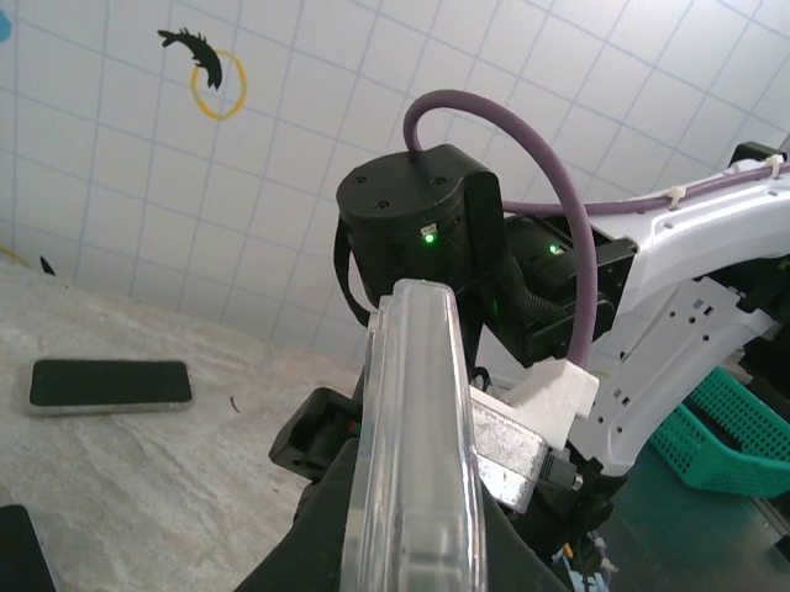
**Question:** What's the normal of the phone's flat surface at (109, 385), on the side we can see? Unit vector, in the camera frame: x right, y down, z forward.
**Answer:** [0.39, -0.82, -0.41]

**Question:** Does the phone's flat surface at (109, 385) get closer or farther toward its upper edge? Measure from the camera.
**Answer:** farther

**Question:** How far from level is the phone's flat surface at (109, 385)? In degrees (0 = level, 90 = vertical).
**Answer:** 2°

